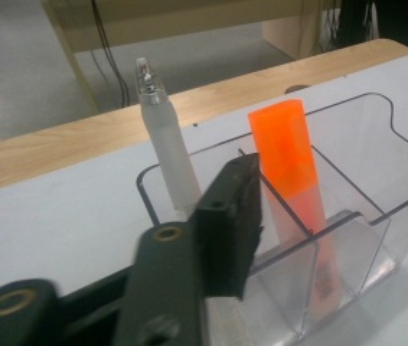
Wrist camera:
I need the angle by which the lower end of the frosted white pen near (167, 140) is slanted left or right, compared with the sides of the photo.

18 deg right

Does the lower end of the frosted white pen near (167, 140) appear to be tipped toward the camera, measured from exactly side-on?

nope

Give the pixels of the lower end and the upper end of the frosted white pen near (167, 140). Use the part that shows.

(191, 214) and (140, 58)

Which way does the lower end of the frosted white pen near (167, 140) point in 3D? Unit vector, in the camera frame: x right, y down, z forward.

(0.27, 0.93, 0.25)

